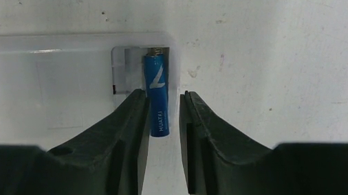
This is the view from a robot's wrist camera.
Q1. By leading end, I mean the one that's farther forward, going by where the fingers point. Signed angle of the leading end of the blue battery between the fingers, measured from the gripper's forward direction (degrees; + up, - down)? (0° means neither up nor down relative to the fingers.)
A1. 55

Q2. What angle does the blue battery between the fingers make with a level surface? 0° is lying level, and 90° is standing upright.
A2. 9°

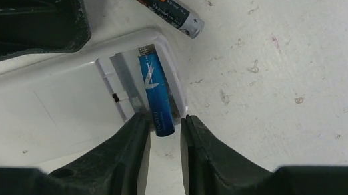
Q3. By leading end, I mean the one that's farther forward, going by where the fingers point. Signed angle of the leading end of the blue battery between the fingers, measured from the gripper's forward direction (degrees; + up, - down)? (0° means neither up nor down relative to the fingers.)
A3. 52

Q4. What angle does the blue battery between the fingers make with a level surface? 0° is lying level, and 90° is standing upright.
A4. 19°

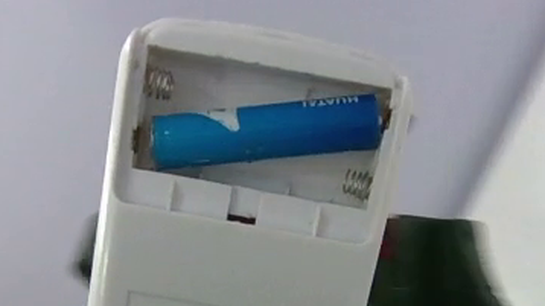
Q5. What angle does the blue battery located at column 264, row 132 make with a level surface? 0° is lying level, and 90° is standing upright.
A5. 62°

